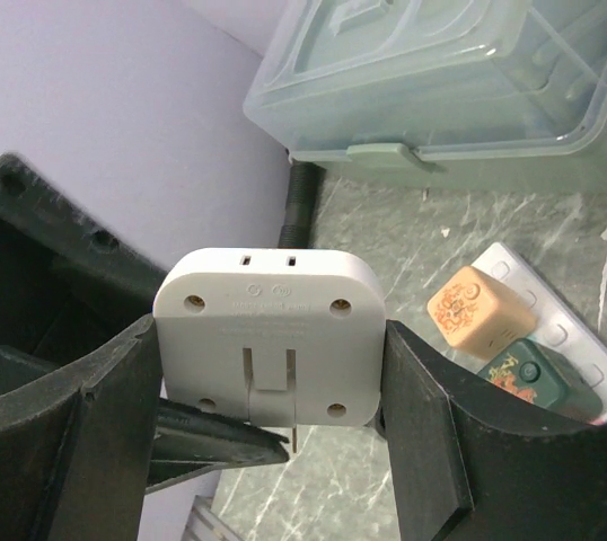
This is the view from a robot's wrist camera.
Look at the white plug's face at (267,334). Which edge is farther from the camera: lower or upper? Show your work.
Normal (right, down, forward): [-0.02, 0.47, -0.88]
Result: lower
